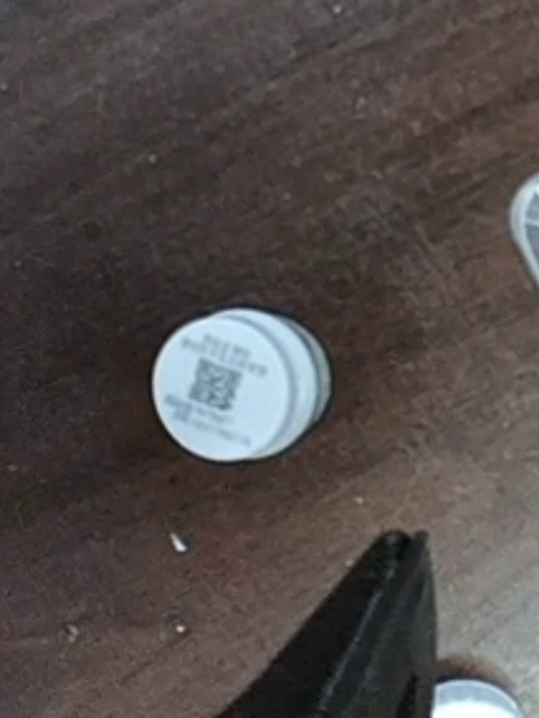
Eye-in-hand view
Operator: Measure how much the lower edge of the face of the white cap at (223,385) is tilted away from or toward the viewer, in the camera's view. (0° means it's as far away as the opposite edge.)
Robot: 3° away
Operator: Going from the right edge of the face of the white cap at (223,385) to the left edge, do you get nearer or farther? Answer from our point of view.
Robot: farther
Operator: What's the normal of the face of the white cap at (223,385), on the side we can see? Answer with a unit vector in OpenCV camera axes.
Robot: (-0.16, 0.02, -0.99)
